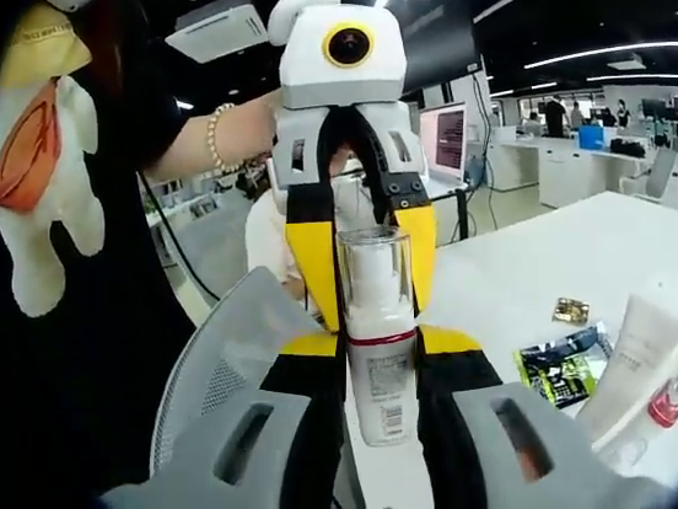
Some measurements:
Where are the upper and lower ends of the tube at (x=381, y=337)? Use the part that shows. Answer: (x=373, y=227) and (x=391, y=444)
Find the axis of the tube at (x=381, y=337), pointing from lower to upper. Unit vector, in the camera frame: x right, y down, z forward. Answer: x=-0.09, y=-0.98, z=-0.17
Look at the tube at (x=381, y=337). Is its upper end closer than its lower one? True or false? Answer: True
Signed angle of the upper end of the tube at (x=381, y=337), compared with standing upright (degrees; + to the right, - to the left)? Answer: 8
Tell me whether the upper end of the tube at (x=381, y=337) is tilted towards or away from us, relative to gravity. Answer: Away from us
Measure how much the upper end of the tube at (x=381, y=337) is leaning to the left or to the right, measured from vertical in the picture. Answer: 5 deg to the left
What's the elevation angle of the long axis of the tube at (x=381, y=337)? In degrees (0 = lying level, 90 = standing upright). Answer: 75 deg
